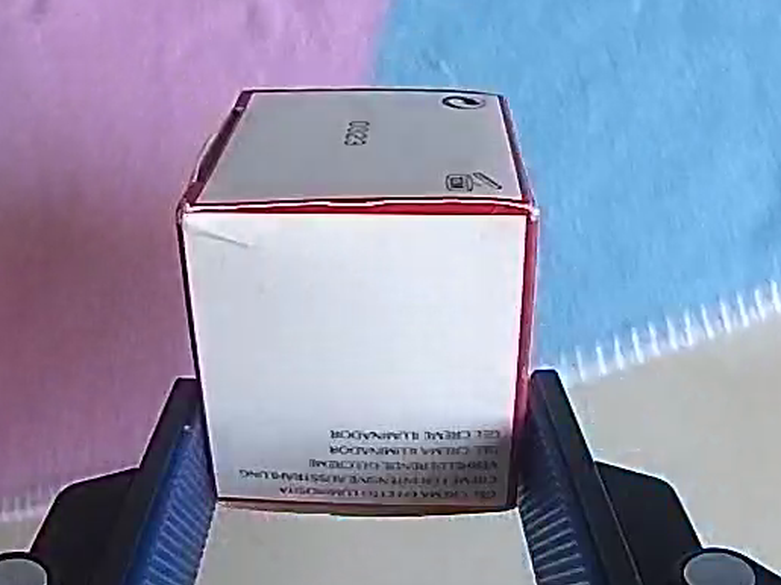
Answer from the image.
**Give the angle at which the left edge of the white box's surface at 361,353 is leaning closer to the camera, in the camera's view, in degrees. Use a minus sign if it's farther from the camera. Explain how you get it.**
Normal (right, down, forward): x=-0.04, y=0.49, z=-0.87
Result: -5

